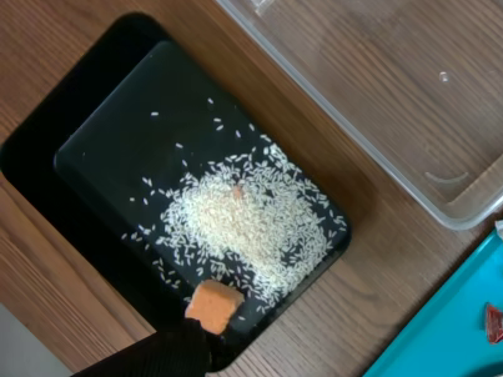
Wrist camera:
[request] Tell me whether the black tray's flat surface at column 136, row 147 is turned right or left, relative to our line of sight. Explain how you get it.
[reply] Normal (right, down, forward): (-0.39, 0.02, -0.92)
Result: left
